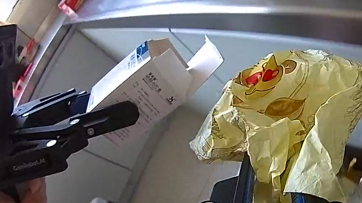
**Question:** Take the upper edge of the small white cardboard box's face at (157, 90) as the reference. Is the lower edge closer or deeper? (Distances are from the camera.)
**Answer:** Deeper.

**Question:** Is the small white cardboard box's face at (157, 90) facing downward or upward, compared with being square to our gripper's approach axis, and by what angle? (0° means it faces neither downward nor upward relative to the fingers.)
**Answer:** Down by 20 degrees.

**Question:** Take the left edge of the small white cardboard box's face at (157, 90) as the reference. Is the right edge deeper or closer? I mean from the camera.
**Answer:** Deeper.

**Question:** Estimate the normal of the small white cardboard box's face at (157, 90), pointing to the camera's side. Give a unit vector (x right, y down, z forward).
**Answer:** x=0.22, y=0.51, z=-0.83

